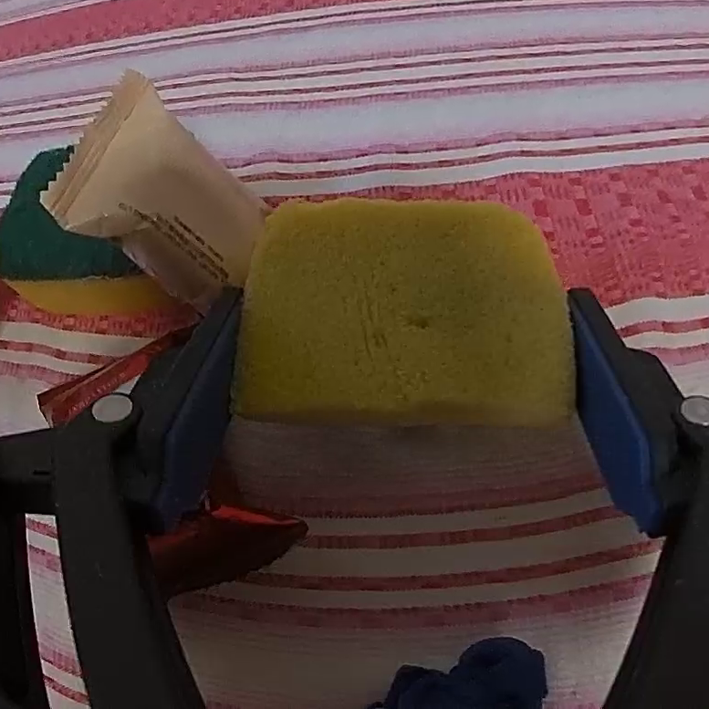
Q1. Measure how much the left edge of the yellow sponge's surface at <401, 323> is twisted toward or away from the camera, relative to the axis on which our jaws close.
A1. Away from the camera by 1°

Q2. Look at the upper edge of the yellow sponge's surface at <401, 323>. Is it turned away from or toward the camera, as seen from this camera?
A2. Away from the camera

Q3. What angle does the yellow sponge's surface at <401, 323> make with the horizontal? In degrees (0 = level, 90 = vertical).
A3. 5°

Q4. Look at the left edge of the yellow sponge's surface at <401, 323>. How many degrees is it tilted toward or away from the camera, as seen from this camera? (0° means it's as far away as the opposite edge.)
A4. Away from the camera by 1°

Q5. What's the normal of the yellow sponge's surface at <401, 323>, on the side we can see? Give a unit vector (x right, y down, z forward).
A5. x=-0.08, y=-0.38, z=-0.92

